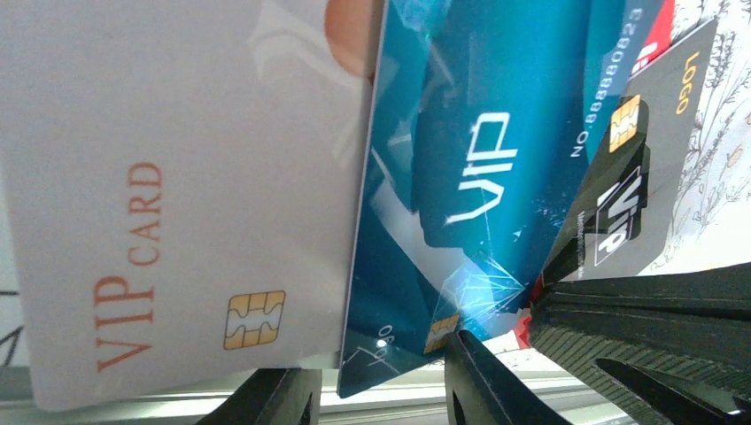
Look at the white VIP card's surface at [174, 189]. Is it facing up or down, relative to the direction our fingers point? down
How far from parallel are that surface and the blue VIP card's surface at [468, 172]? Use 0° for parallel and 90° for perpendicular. 2°
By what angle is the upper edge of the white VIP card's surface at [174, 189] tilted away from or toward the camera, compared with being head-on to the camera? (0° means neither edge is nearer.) 26° toward
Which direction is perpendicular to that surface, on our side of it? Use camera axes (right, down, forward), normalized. [0.46, 0.48, -0.75]
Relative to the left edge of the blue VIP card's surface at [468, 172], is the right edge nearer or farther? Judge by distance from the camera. farther
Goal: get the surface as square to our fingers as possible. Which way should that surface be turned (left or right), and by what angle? turn it 28° left
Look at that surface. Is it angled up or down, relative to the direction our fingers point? down
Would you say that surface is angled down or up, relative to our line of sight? down
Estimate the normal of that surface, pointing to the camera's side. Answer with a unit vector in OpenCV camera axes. [0.45, 0.51, -0.73]
